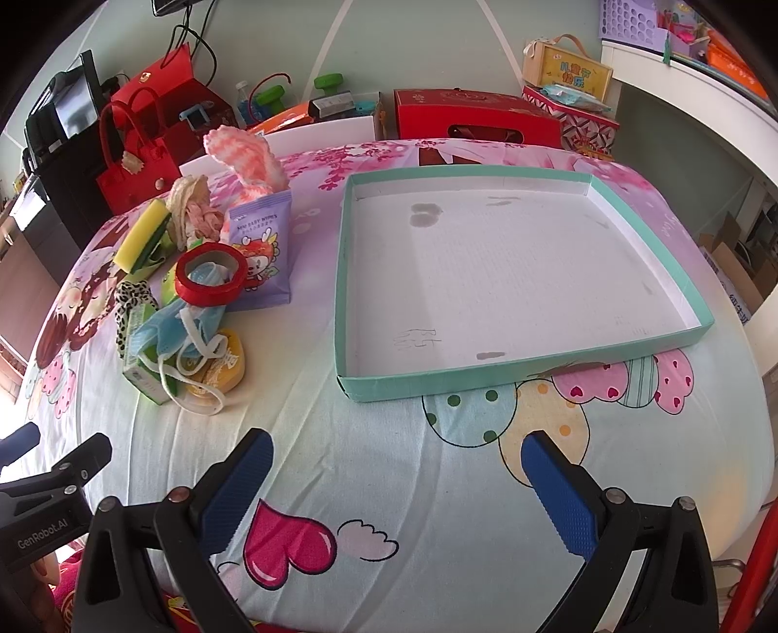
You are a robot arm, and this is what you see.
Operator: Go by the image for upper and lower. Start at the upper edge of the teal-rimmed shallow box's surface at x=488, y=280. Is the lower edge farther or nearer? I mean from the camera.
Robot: Nearer
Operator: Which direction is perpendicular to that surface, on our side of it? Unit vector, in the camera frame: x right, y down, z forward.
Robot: [-0.10, -0.61, -0.78]
